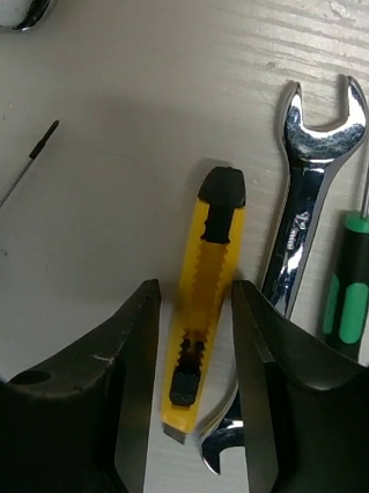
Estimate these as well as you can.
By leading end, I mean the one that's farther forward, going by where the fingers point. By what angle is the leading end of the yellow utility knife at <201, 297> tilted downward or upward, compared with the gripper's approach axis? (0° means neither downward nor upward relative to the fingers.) upward by 62 degrees
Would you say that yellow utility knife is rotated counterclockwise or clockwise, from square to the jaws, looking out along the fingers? clockwise
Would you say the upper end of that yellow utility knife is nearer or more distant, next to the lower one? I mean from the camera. nearer
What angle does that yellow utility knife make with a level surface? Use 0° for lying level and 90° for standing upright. 0 degrees
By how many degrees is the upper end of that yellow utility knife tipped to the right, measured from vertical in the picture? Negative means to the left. 12
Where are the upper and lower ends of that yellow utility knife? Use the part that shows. <229, 167> and <169, 440>
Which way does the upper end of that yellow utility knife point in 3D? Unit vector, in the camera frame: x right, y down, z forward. [0.18, -0.90, -0.41]
